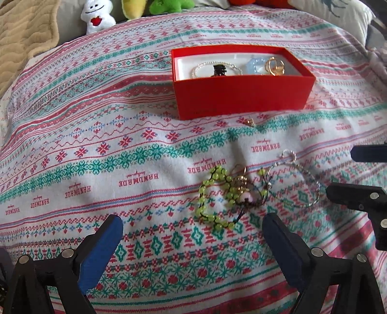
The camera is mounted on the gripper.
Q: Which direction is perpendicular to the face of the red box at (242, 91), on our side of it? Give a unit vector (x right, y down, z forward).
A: x=0.10, y=0.84, z=-0.54
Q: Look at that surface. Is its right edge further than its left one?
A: yes
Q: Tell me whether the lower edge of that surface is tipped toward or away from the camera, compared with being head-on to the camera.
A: away
